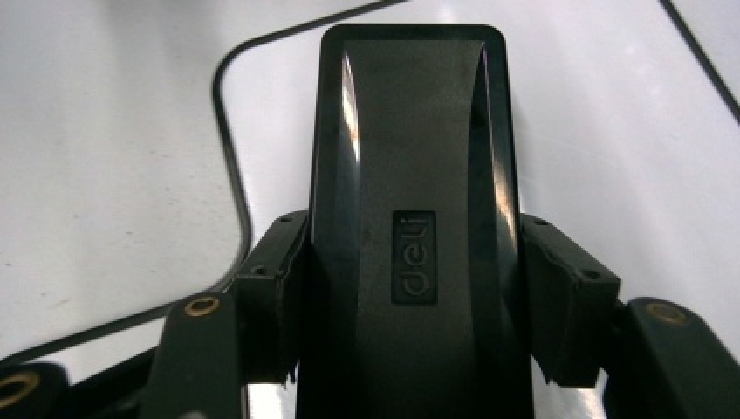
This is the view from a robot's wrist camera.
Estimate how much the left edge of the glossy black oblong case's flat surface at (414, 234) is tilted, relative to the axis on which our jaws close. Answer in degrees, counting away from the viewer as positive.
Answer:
4
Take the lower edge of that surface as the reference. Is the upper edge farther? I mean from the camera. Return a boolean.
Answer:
true
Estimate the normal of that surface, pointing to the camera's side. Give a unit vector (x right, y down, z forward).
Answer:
(-0.05, -0.24, -0.97)
